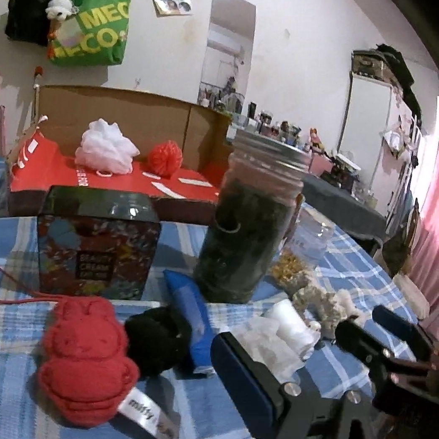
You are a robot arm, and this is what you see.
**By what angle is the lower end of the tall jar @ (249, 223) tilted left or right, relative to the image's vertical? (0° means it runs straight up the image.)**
19 deg left

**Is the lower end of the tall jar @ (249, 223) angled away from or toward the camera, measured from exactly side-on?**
Away from the camera

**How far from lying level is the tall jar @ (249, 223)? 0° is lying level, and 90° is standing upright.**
86 deg

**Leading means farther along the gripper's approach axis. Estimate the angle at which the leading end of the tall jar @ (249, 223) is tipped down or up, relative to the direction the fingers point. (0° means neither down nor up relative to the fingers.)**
72 deg down

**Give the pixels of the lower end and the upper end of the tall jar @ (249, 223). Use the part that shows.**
(215, 306) and (273, 138)

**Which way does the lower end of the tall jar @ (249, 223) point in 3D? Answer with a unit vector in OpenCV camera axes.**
x=-0.30, y=0.90, z=0.31

